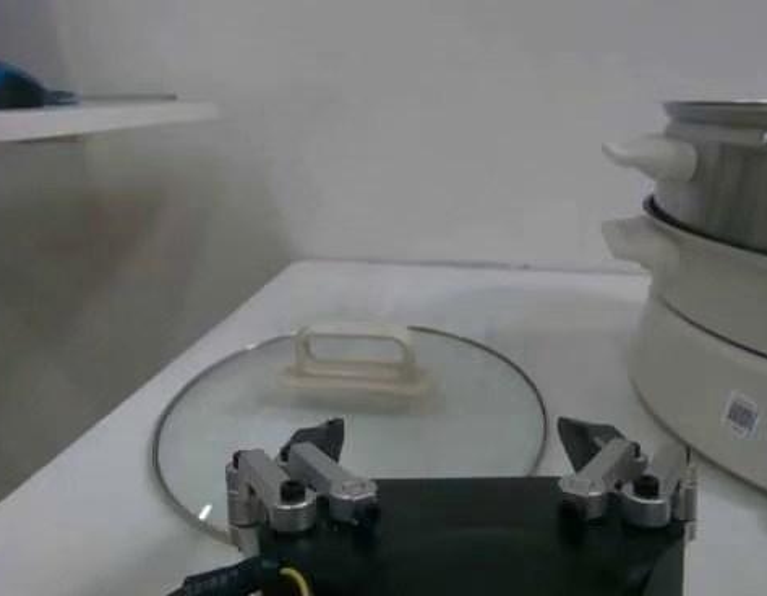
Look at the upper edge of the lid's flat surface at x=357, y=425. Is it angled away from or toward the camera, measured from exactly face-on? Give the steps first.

Normal (right, down, forward): (-0.02, -0.92, -0.38)
Result: Away.

